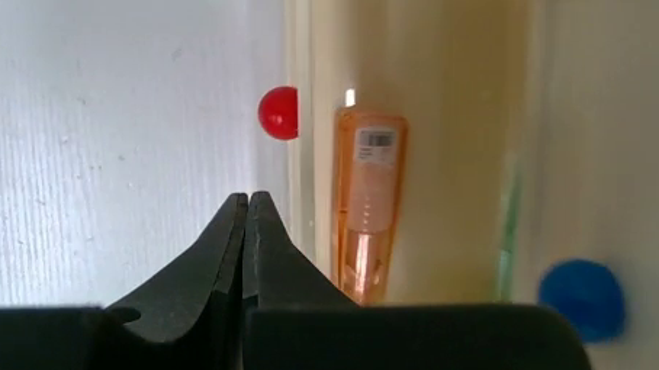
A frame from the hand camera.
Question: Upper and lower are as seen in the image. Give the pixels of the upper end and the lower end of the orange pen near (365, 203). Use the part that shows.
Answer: (373, 107) and (357, 302)

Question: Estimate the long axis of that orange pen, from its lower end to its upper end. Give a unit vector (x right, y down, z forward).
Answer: x=0.07, y=-0.97, z=-0.23

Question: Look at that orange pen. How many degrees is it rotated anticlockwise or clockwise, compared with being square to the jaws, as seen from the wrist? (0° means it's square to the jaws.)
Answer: 5° clockwise

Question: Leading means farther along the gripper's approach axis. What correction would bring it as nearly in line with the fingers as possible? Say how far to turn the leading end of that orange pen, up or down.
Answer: Turn it 49° down

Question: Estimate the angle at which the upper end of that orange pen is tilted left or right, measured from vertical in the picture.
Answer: 5° right

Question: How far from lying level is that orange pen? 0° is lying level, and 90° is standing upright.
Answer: 1°

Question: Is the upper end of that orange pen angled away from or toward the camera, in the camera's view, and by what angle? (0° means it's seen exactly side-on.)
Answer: 15° toward the camera

